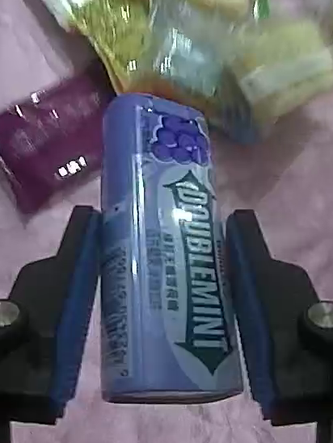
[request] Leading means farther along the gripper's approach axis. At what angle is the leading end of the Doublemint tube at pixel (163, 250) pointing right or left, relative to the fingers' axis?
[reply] 2 deg left
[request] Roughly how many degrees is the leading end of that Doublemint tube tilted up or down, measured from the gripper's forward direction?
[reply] 36 deg up
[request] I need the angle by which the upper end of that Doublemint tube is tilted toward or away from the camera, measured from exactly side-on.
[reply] 23 deg away from the camera
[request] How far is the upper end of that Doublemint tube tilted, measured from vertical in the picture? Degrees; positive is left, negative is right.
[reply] 2
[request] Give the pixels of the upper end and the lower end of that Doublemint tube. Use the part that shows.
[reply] (157, 92) and (170, 406)
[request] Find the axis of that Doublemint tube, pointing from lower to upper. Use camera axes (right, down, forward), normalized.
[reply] (-0.04, -0.91, 0.40)
